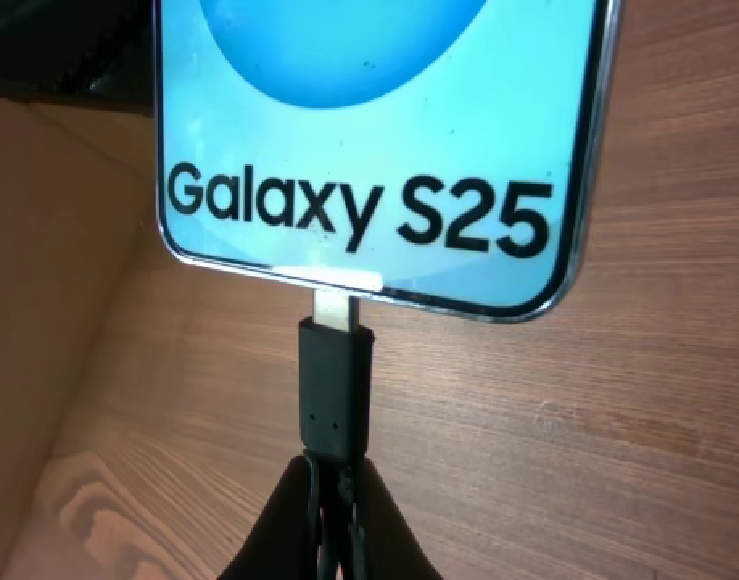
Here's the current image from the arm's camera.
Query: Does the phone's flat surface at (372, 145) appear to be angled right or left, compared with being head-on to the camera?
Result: Left.
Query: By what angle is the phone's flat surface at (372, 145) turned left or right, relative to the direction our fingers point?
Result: 31° left.
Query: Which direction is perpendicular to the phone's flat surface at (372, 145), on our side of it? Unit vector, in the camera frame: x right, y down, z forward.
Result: (-0.45, 0.14, -0.88)
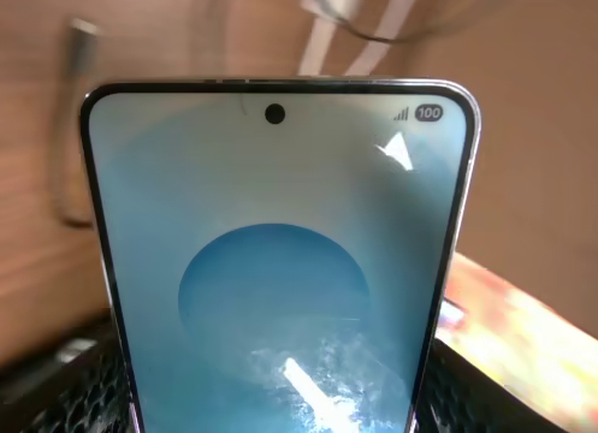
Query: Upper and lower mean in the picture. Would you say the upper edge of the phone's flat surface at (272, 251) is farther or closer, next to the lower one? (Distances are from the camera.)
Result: Closer.
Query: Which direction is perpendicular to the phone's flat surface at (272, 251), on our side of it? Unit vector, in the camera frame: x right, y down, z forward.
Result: (0.04, 0.37, -0.93)
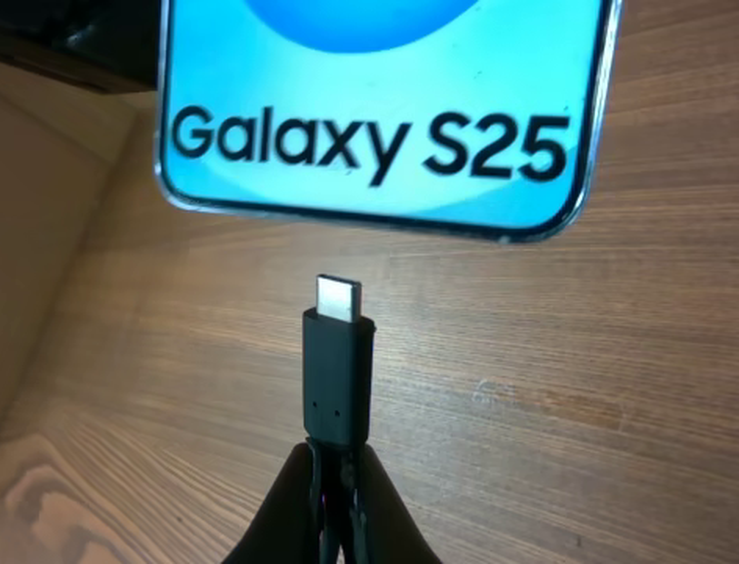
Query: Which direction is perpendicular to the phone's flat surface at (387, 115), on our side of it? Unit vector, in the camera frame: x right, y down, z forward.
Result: (-0.27, 0.08, -0.96)
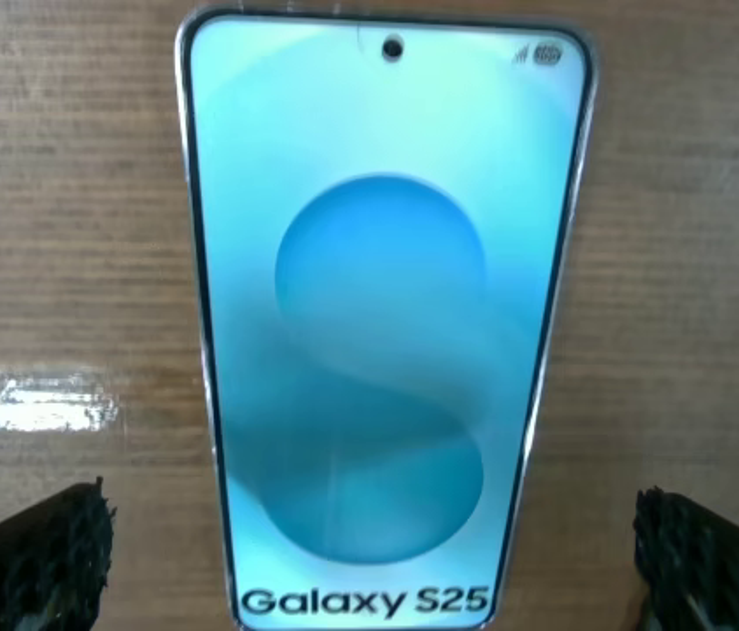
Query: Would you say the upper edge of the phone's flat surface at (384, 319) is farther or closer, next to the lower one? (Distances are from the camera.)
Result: Closer.
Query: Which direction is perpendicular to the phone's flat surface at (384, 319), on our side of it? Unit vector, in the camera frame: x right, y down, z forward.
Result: (0.07, 0.40, -0.92)
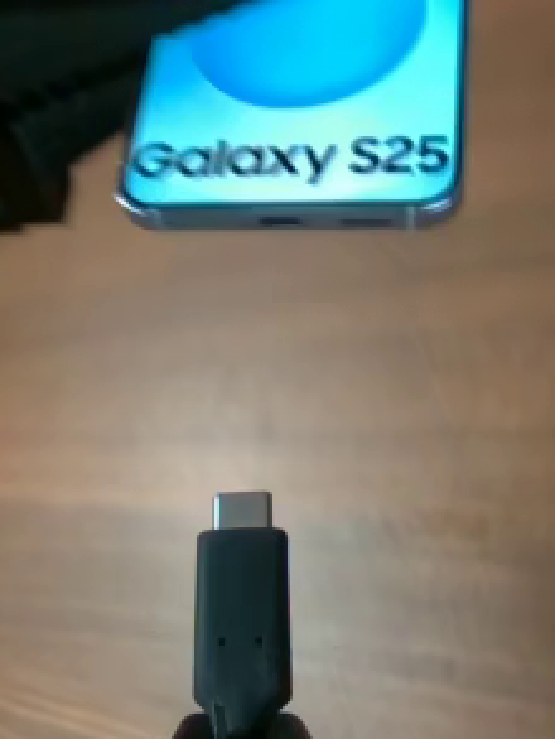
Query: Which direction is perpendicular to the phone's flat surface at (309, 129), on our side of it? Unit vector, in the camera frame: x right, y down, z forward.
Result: (-0.15, -0.45, -0.88)
